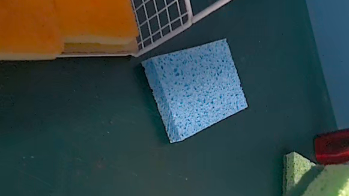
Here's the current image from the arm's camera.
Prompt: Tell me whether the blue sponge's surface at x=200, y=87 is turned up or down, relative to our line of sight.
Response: up

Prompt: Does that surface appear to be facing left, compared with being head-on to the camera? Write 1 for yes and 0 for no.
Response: 0

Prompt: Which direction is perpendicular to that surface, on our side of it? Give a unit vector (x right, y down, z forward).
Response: x=0.67, y=-0.24, z=-0.70

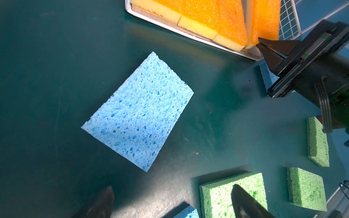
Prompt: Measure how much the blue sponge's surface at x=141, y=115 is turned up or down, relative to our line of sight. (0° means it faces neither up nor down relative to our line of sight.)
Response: up by 13 degrees

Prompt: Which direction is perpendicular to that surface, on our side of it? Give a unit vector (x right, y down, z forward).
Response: x=0.45, y=-0.26, z=-0.85

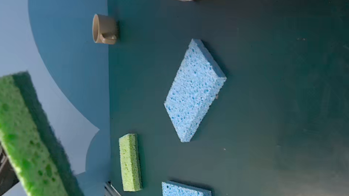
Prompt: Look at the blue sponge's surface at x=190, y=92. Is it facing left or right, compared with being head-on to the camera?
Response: left

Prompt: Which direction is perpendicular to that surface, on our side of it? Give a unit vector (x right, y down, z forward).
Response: x=-0.86, y=0.01, z=-0.51

